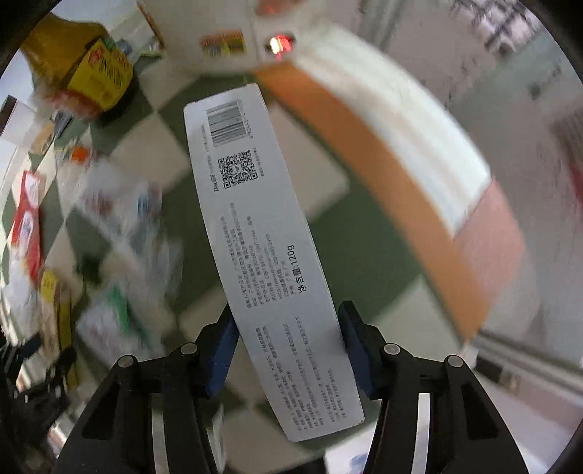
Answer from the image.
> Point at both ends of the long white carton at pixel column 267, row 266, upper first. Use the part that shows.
column 217, row 92 and column 330, row 435
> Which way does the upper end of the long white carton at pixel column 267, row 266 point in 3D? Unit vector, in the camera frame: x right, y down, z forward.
x=-0.31, y=-0.95, z=0.06
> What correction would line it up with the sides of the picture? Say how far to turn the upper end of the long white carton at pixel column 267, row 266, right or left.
turn it right by 18°
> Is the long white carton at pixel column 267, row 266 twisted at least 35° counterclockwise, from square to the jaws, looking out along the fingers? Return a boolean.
false
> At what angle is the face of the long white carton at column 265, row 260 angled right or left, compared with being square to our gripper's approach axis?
right by 1°
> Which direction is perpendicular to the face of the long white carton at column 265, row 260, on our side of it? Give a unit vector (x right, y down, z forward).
x=0.02, y=-0.07, z=-1.00
